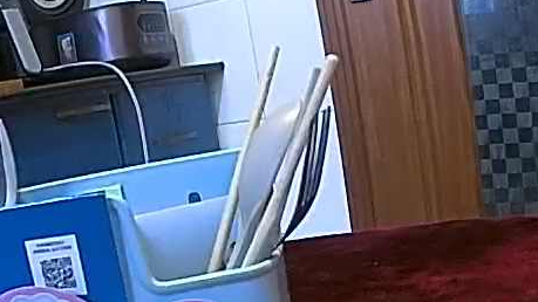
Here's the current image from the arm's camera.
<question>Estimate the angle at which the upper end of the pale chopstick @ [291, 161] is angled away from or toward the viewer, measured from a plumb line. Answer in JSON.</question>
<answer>{"direction": "away", "degrees": 2}</answer>
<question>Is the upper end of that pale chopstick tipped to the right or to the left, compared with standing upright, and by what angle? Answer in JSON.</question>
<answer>{"direction": "right", "degrees": 28}</answer>
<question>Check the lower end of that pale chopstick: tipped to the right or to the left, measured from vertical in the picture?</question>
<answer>left</answer>
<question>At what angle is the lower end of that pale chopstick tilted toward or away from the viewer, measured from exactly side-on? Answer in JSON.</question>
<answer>{"direction": "away", "degrees": 4}</answer>
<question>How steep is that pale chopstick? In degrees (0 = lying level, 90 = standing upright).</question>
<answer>61 deg</answer>
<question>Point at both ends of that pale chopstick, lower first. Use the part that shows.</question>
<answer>[252, 270] and [330, 53]</answer>
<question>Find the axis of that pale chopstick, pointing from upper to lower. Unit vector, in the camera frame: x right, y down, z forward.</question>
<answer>[-0.33, 0.94, 0.06]</answer>
